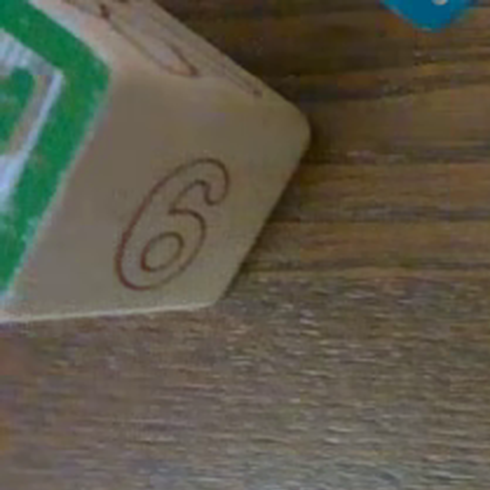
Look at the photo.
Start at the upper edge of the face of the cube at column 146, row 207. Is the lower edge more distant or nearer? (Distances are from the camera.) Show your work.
Normal (right, down, forward): (0.66, 0.55, -0.51)
Result: More distant.

